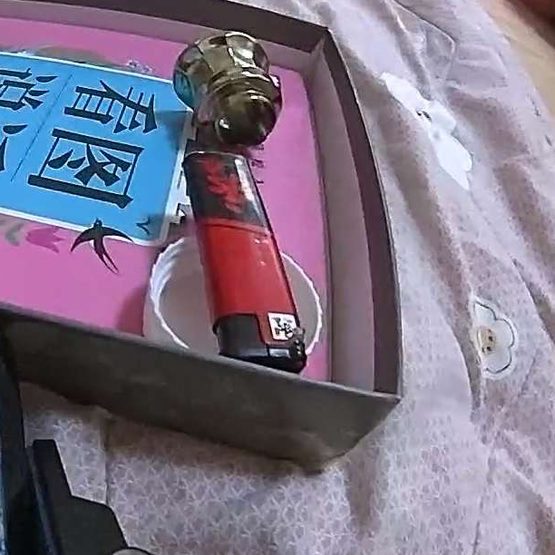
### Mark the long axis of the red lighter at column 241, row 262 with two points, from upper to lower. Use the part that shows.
column 211, row 145 and column 263, row 381

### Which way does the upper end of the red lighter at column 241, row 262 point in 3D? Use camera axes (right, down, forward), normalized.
(-0.20, -0.75, 0.63)

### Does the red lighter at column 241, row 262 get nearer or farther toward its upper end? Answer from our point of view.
farther

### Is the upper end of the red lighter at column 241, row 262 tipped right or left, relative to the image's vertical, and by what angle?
left by 12 degrees

